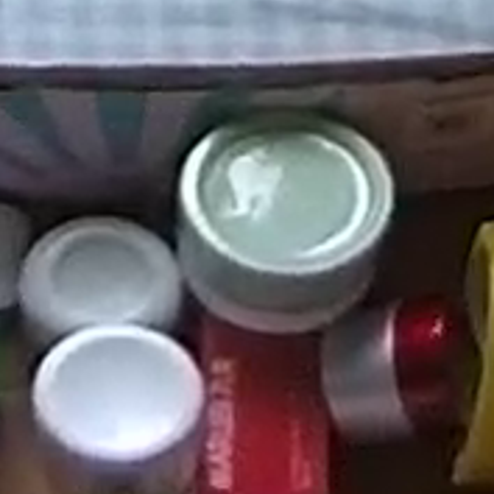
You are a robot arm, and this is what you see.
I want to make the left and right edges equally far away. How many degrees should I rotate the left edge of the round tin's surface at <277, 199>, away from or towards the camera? Turn it 1° away from the camera
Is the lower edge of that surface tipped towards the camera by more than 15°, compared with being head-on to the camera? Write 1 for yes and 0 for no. 1
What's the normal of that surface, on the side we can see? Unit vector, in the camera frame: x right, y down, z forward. (0.00, -0.45, -0.89)
